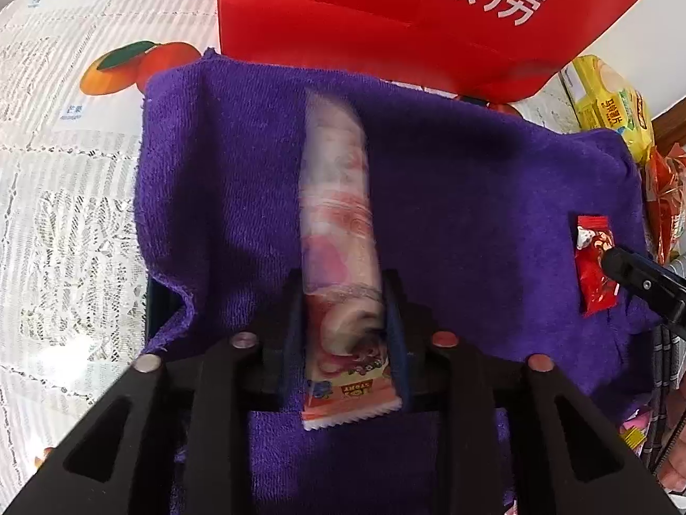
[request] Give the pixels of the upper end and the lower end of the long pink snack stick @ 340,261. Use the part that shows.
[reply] 333,91 and 348,428
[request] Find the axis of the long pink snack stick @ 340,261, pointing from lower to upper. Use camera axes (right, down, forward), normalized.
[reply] (-0.05, -0.98, 0.18)
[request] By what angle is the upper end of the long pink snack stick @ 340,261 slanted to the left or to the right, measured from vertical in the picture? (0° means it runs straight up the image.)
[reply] Left by 3 degrees
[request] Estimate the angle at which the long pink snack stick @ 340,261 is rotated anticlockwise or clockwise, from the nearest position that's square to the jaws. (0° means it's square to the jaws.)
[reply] Anticlockwise by 3 degrees
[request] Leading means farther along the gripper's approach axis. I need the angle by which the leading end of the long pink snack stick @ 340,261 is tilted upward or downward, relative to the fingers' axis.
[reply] Up by 53 degrees
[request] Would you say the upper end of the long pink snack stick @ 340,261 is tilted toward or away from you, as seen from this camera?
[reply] Away
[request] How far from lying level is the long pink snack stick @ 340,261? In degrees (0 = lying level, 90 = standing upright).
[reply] 0 degrees
